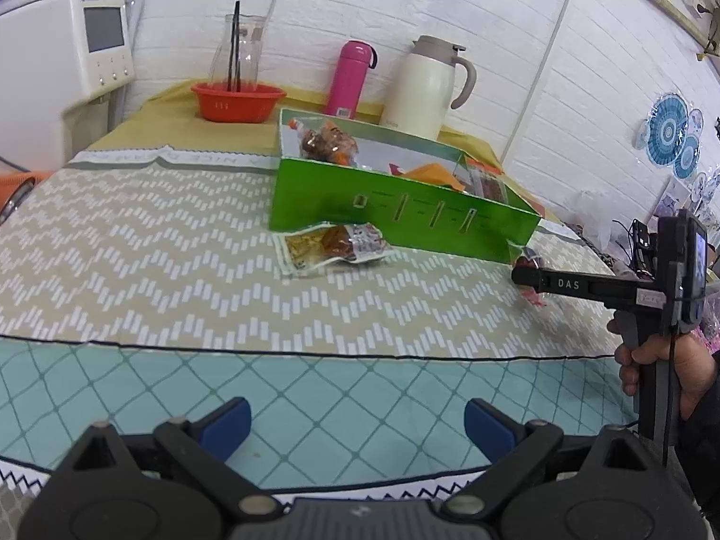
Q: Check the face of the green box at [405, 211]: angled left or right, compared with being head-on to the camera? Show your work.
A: Normal (right, down, forward): x=0.19, y=0.62, z=-0.76
Result: Right.
